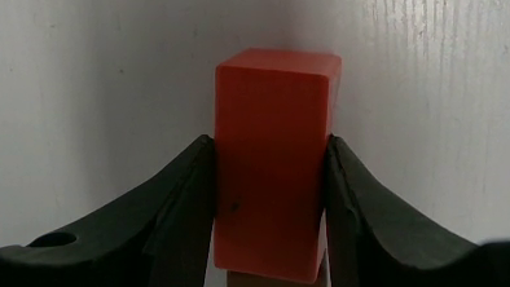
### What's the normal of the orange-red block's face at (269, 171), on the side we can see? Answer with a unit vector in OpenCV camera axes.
[-0.22, 0.31, -0.93]

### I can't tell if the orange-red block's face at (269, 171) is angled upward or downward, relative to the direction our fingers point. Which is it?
Up

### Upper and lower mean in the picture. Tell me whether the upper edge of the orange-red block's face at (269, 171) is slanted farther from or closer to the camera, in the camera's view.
Closer

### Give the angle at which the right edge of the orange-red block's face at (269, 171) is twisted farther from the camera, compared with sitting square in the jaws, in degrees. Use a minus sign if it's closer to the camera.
-8

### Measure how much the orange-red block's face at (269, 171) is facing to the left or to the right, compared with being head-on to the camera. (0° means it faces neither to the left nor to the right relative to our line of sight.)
12 deg left

